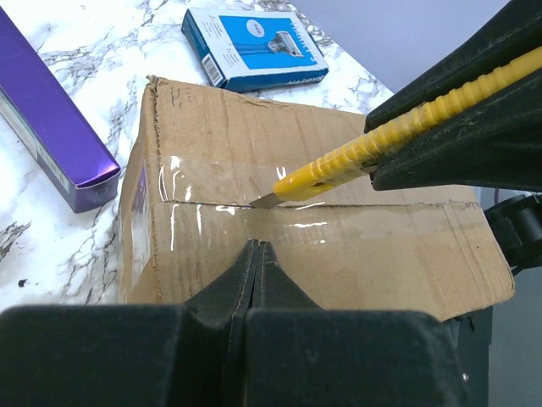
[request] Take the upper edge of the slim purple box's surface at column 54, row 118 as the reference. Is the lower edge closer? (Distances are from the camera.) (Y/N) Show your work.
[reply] Normal (right, down, forward): (0.43, -0.41, -0.80)
Result: Y
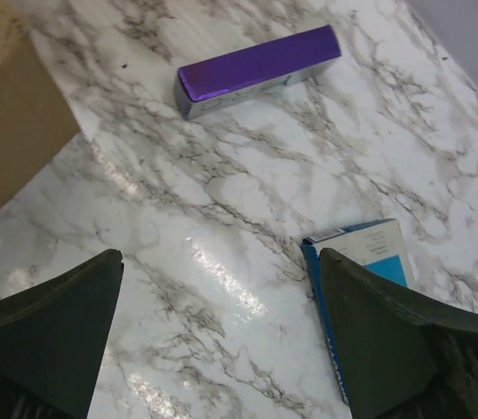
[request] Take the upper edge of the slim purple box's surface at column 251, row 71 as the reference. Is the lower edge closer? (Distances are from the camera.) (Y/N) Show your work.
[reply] Normal (right, down, forward): (0.26, -0.12, -0.96)
Result: Y
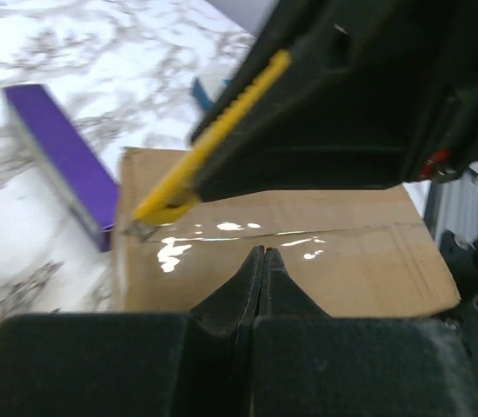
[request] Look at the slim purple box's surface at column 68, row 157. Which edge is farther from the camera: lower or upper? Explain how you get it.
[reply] Normal (right, down, forward): (0.31, -0.51, -0.80)
Result: Upper
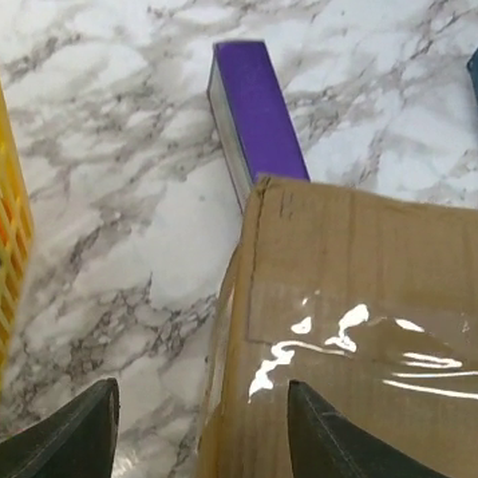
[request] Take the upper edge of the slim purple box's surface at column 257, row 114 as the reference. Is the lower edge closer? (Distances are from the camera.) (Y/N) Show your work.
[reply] Normal (right, down, forward): (0.12, -0.40, -0.91)
Result: Y
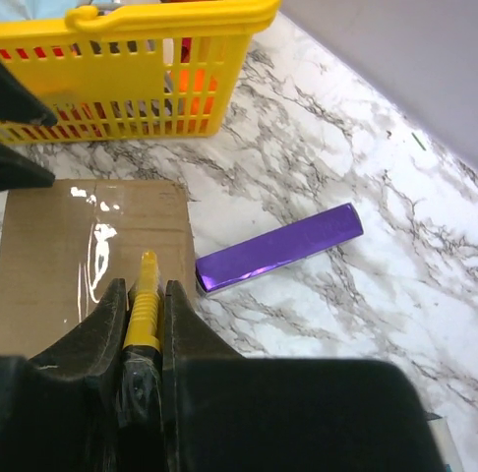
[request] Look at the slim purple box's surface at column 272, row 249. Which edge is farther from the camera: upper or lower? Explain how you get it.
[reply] Normal (right, down, forward): (0.11, -0.27, -0.96)
Result: Upper
